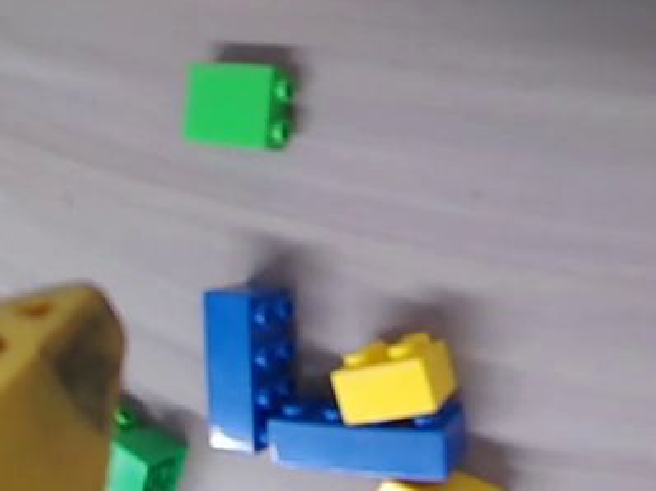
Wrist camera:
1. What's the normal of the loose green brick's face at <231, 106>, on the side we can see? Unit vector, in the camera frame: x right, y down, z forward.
(-0.40, 0.08, -0.91)
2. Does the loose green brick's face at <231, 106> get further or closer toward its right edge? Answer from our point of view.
closer
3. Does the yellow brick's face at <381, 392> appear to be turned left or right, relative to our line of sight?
left
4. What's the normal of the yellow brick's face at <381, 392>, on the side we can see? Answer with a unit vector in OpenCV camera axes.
(-0.39, 0.06, -0.92)
